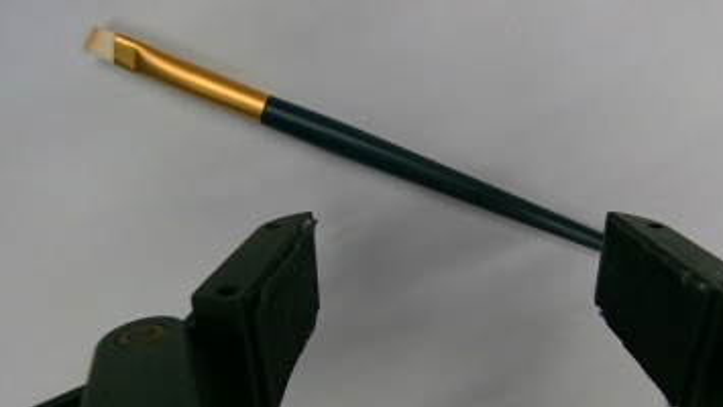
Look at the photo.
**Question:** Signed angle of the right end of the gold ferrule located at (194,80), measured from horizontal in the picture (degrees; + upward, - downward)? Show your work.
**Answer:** Ends: right (263,108); left (112,46)
Result: -22

